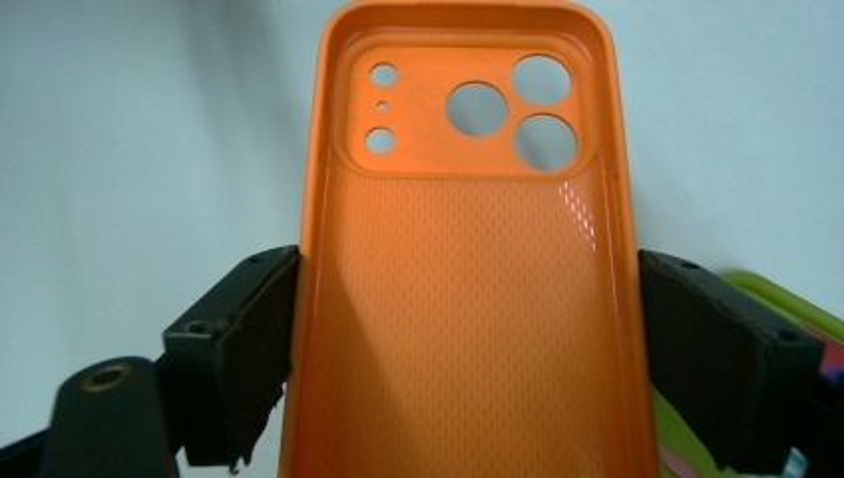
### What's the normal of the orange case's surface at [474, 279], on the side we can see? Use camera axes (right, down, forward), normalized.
[-0.02, -0.22, -0.97]

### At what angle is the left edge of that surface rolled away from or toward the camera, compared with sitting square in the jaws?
2 deg away from the camera

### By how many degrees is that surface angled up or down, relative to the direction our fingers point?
31 deg up

